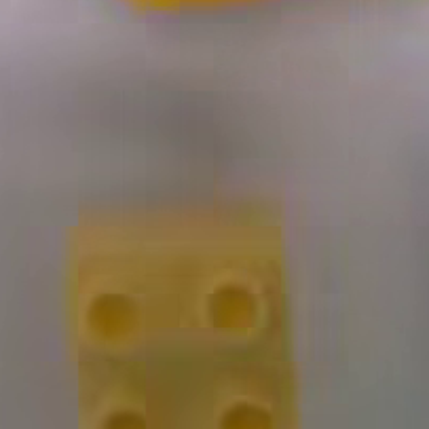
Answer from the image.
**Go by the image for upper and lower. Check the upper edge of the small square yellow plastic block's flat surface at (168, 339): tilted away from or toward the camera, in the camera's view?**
toward

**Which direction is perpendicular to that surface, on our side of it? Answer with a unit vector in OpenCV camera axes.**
x=0.03, y=0.19, z=-0.98

